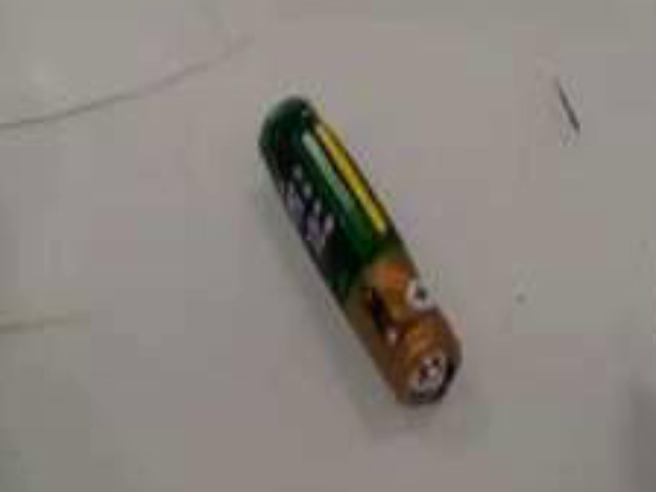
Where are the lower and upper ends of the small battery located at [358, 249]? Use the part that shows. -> [437, 399] and [280, 103]
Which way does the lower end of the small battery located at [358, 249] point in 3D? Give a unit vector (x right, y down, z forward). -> [0.46, 0.68, -0.57]
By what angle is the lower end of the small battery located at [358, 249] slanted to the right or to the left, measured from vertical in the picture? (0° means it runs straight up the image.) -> Right by 28 degrees
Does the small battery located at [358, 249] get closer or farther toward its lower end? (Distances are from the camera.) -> Closer
